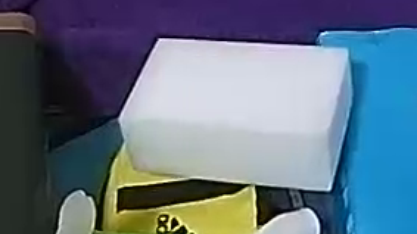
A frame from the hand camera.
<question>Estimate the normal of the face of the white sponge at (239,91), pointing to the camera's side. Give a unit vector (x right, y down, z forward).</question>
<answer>x=-0.15, y=-0.66, z=-0.73</answer>
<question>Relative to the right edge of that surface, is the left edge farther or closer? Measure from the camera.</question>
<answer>Farther</answer>
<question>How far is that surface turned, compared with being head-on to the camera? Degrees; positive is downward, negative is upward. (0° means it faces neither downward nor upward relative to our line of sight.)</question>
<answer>-44</answer>
